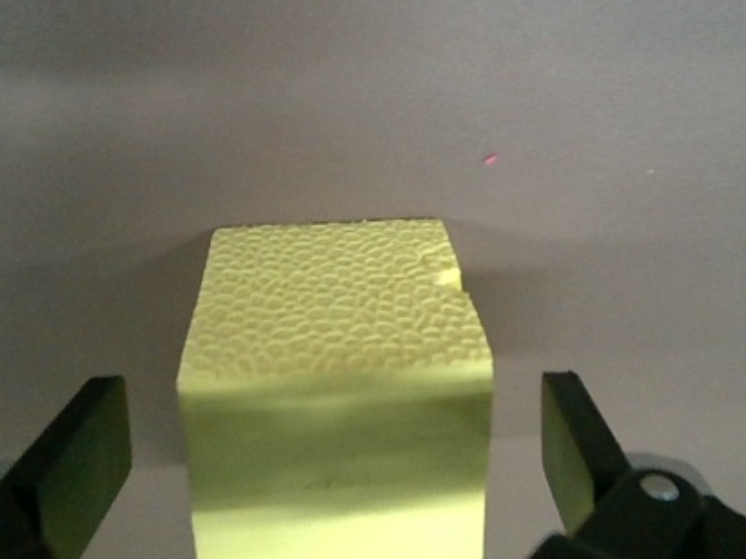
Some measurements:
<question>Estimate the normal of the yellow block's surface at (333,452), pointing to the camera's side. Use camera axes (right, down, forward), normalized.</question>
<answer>[0.08, 0.51, -0.86]</answer>
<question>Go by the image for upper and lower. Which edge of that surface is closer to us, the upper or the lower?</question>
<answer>Upper.</answer>
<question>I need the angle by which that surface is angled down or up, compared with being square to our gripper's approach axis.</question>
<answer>12° down.</answer>
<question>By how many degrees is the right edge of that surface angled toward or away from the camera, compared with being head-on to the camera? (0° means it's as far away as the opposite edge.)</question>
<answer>3° away.</answer>
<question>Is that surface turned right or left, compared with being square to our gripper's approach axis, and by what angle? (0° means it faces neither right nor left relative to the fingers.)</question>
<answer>5° right.</answer>
